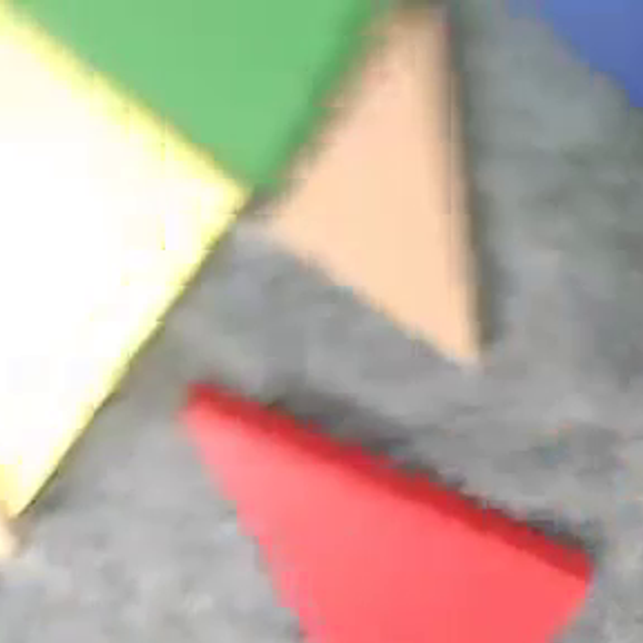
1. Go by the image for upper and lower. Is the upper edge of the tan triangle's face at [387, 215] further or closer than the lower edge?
closer
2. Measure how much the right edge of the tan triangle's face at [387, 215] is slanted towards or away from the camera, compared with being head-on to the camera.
5 degrees towards
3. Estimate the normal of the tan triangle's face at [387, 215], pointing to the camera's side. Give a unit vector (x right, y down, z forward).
x=-0.15, y=0.38, z=-0.91
